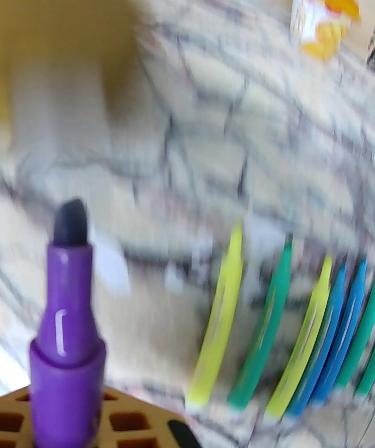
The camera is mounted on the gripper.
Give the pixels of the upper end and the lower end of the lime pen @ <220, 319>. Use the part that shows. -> <237, 224> and <191, 409>
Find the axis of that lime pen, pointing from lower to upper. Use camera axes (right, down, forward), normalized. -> [0.17, -0.93, 0.33]
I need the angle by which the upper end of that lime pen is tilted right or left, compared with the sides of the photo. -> 14 degrees right
